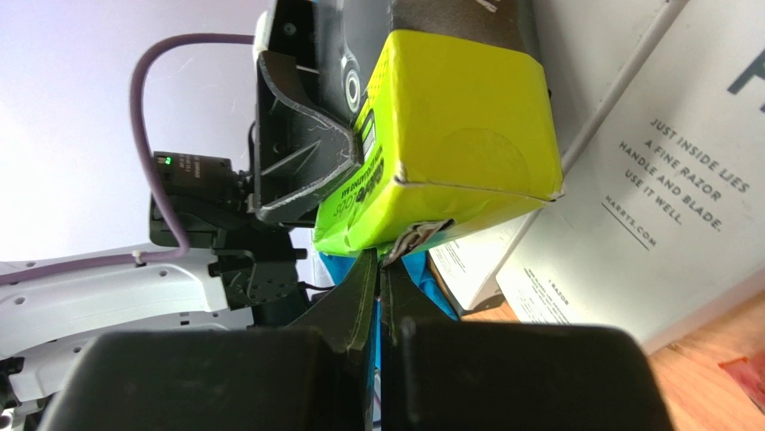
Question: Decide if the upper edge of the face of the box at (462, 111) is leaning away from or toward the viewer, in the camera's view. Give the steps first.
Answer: Normal (right, down, forward): (0.21, -0.22, -0.95)
Result: away from the viewer

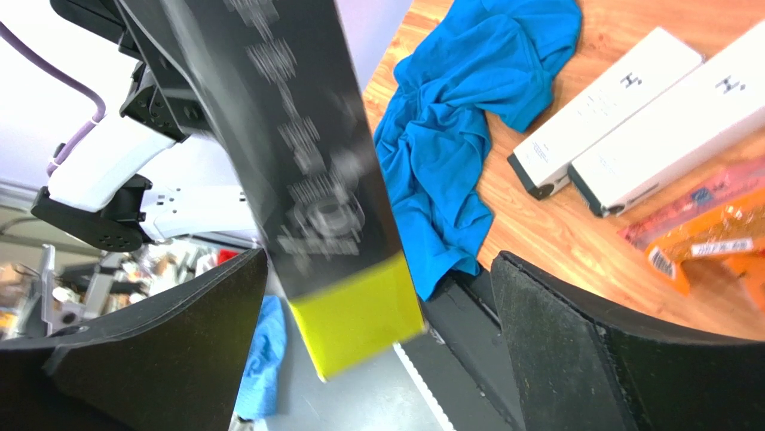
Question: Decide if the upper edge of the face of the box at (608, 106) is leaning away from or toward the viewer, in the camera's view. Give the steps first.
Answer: Normal (right, down, forward): (-0.74, -0.27, -0.62)
Result: away from the viewer

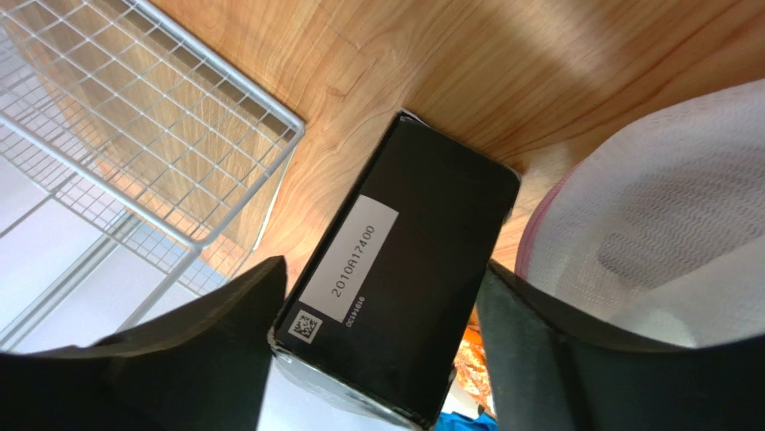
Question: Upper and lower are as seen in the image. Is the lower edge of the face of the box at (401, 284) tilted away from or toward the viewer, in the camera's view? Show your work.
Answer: Normal (right, down, forward): (0.16, -0.38, -0.91)
Result: toward the viewer

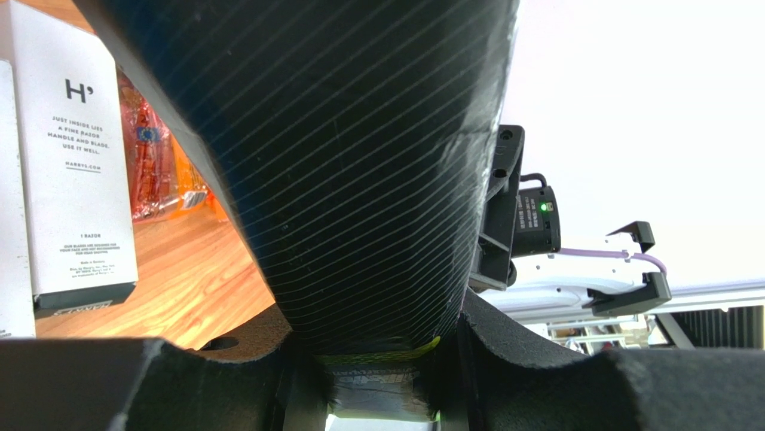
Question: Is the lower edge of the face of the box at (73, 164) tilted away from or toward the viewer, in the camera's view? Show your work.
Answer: Normal (right, down, forward): (0.92, -0.19, -0.33)
Result: toward the viewer

